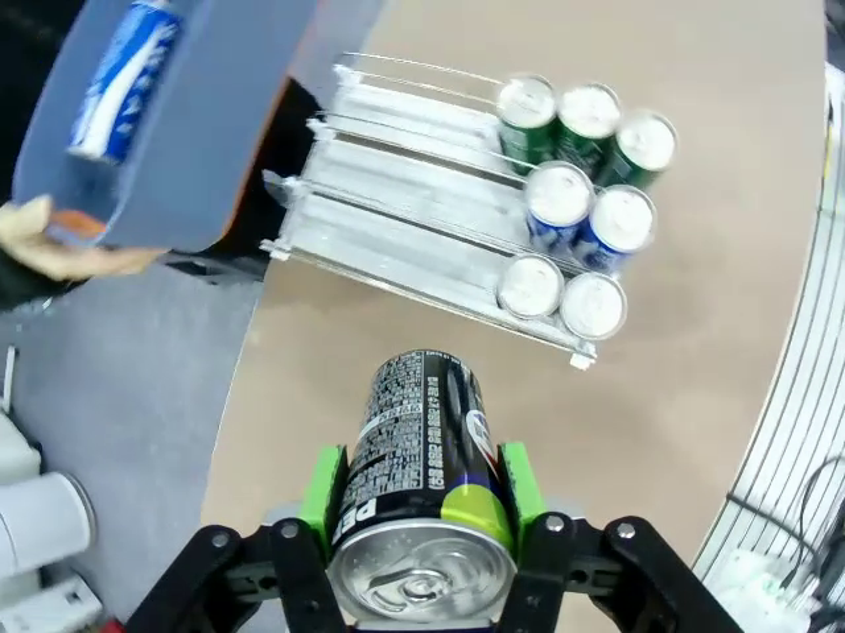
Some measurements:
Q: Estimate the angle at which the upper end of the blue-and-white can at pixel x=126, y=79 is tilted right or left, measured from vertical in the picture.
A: Right by 23°.
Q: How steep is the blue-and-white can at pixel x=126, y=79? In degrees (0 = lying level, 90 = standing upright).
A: 2°.
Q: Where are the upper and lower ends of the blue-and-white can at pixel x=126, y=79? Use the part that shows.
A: x=164, y=1 and x=95, y=161
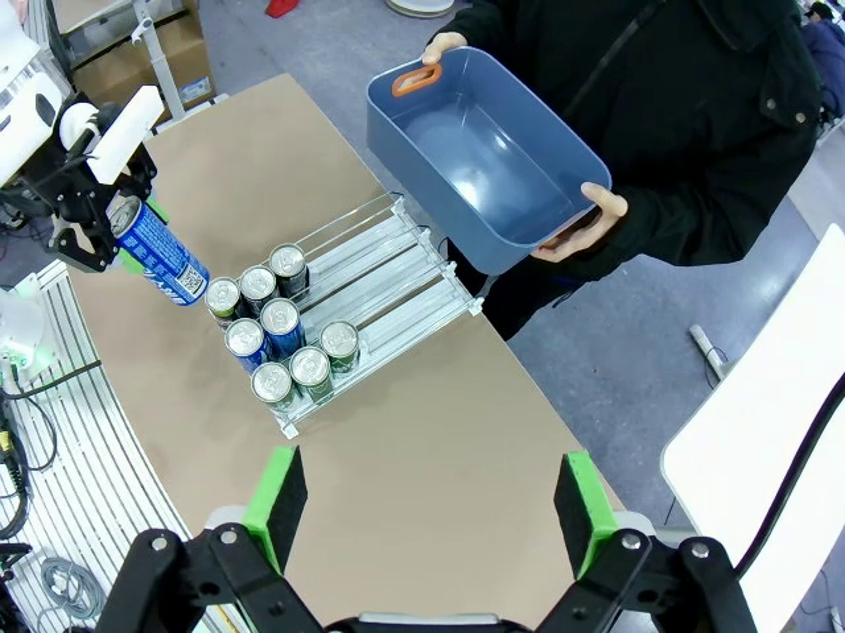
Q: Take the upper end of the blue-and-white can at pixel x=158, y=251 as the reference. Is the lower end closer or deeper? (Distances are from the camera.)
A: Deeper.
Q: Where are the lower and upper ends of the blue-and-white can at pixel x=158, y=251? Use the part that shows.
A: x=199, y=297 and x=118, y=205
